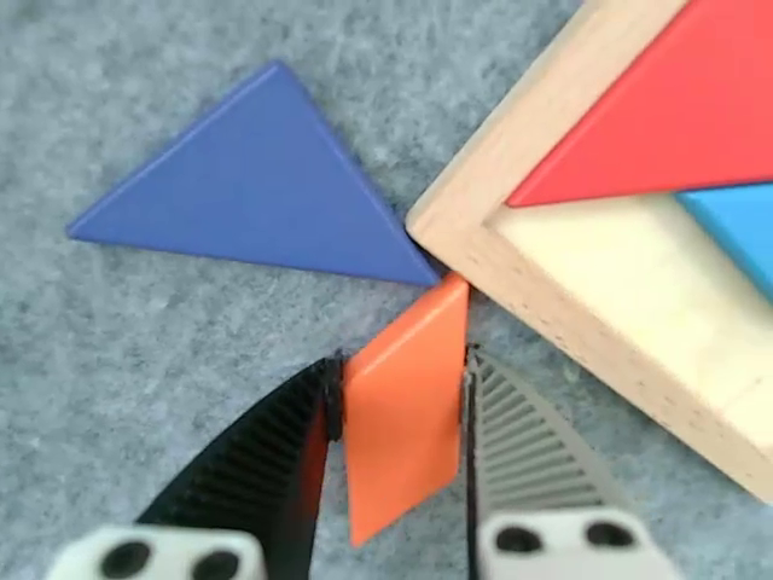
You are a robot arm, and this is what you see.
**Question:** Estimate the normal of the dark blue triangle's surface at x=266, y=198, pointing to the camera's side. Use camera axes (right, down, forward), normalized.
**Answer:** [0.07, 0.46, -0.88]

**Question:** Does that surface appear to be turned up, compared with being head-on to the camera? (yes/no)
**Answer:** no

